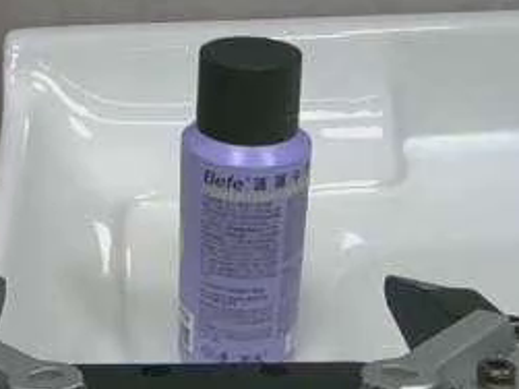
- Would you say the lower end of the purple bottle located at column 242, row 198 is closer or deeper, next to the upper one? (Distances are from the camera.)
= Deeper.
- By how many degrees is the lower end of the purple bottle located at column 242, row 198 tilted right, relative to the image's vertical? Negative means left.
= -3
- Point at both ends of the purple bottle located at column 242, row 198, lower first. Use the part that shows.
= column 232, row 364 and column 252, row 37
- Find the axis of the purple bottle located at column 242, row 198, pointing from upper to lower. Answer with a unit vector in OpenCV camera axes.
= (-0.07, 0.91, 0.41)
